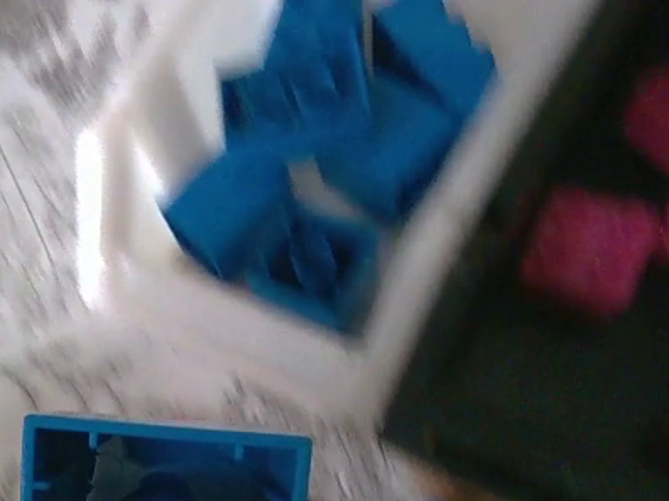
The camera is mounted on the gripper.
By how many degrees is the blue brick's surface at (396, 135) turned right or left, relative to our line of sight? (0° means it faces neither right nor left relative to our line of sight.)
0°

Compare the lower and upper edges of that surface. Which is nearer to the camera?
lower

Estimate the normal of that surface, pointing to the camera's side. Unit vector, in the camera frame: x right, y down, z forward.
[-0.05, -0.46, -0.89]

